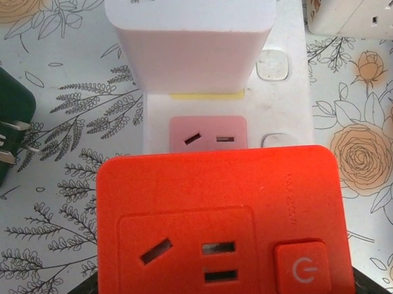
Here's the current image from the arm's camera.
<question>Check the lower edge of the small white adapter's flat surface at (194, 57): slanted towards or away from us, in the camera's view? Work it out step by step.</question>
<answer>Normal (right, down, forward): x=0.03, y=0.98, z=-0.21
Result: Away from us</answer>
